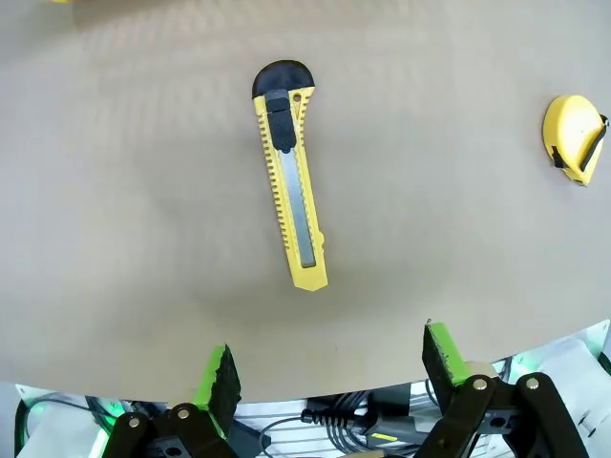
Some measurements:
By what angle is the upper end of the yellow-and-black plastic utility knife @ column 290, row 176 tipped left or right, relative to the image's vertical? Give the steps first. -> Ends: upper column 271, row 61; lower column 309, row 291
Result: 9° left.
